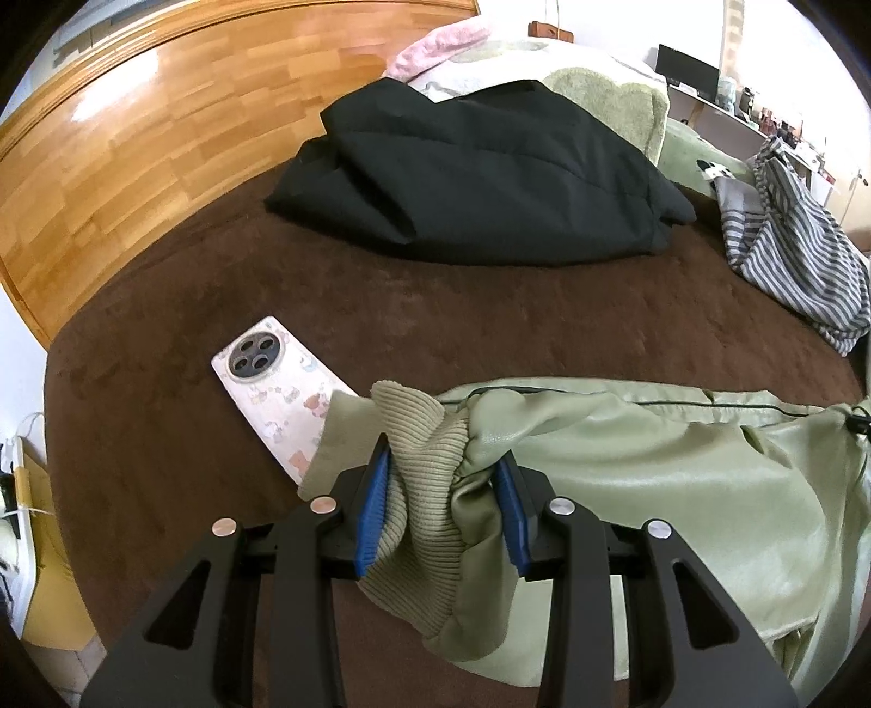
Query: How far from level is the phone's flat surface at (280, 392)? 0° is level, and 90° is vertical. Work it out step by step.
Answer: Normal (right, down, forward): (0.00, -0.61, -0.79)
Up: (0.01, -0.62, -0.78)
Result: 1°
